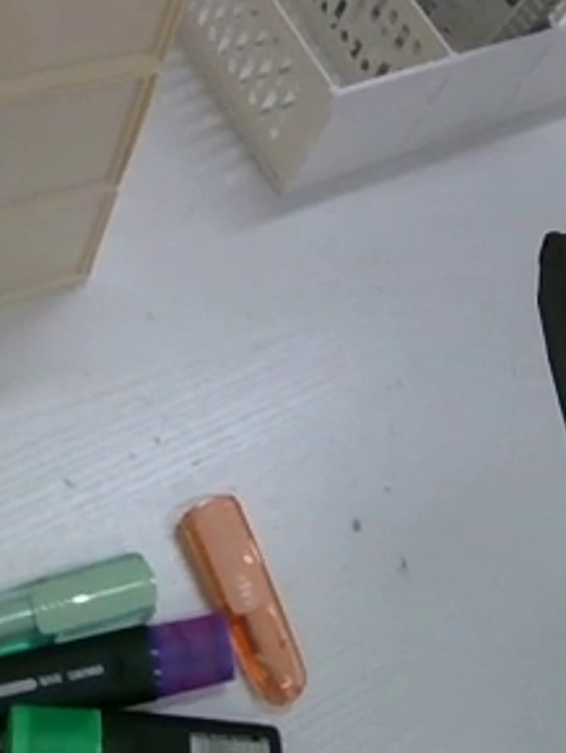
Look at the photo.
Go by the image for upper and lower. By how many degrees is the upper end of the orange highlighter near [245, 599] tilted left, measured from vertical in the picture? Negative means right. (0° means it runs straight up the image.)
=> 24
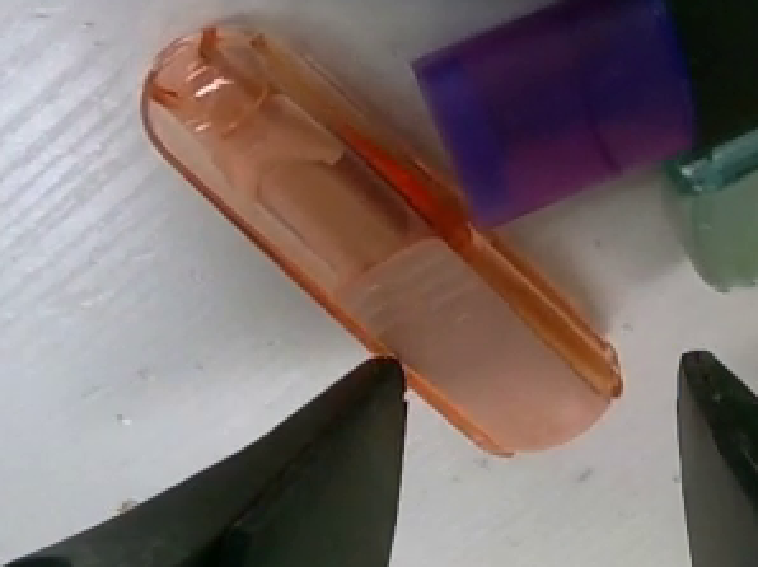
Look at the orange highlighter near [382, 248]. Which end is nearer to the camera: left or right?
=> left
